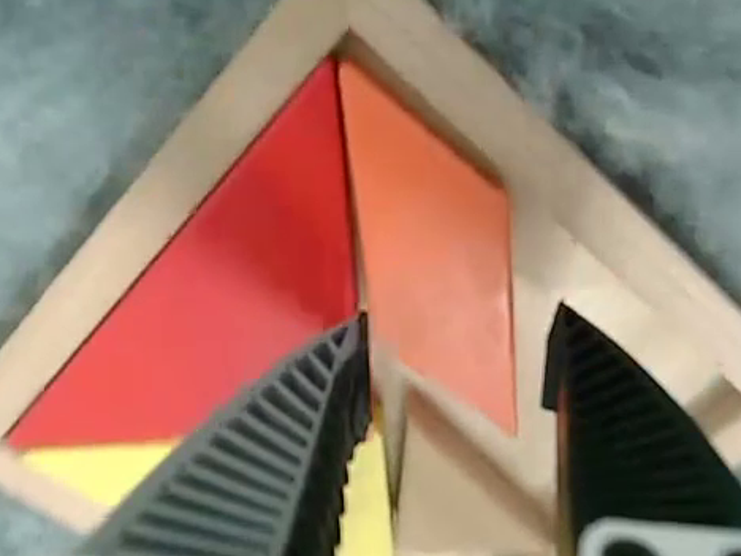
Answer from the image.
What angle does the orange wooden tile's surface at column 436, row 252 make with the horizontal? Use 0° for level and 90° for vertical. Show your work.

Normal (right, down, forward): x=-0.08, y=0.46, z=-0.88
Up: x=-0.06, y=0.48, z=-0.88
Result: 2 deg

